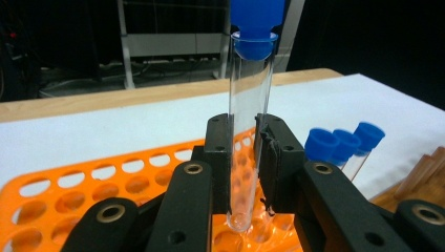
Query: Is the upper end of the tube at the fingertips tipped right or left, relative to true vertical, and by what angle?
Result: 7 deg left
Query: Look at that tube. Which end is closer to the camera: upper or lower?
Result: upper
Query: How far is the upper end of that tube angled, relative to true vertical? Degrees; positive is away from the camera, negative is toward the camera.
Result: 1
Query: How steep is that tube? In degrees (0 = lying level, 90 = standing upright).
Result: 83 deg
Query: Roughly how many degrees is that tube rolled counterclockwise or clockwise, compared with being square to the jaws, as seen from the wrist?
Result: 0 deg
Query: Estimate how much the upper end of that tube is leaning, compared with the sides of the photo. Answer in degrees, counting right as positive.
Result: 4
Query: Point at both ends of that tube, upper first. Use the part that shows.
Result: [253, 33] and [239, 231]
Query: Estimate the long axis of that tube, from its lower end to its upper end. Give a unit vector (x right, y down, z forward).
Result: x=0.00, y=-0.85, z=-0.52
